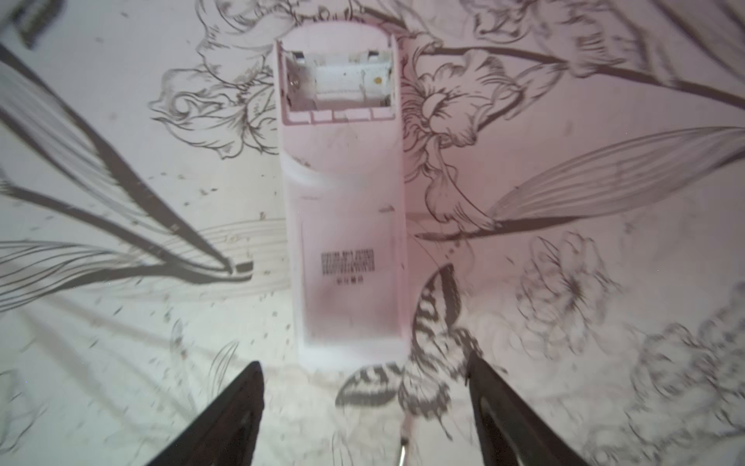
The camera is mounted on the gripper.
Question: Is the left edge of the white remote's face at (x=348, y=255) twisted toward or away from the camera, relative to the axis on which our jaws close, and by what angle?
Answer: 0 deg

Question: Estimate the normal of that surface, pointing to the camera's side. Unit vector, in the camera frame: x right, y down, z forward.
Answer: (0.04, 0.08, -1.00)

